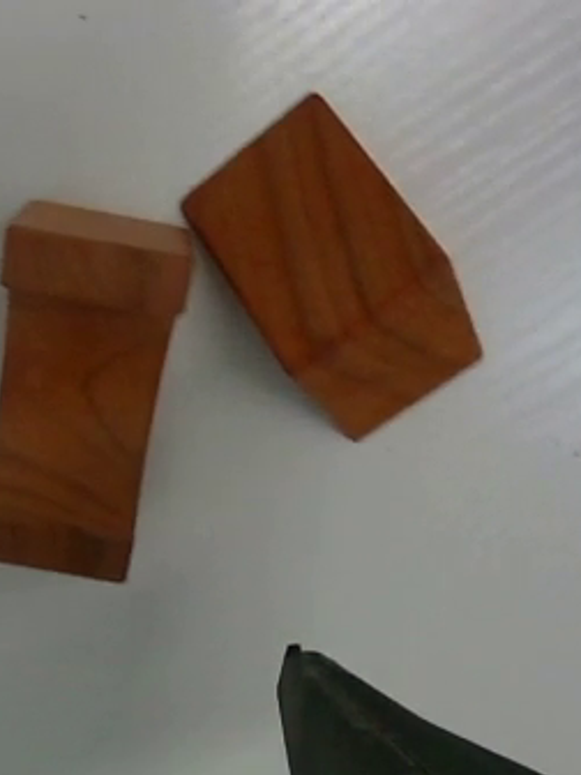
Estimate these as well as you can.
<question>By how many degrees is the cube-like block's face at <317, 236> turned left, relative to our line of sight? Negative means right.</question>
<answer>16</answer>
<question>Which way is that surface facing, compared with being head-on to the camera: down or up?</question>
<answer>up</answer>
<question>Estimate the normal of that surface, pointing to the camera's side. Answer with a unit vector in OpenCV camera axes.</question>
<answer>(-0.27, -0.25, -0.93)</answer>
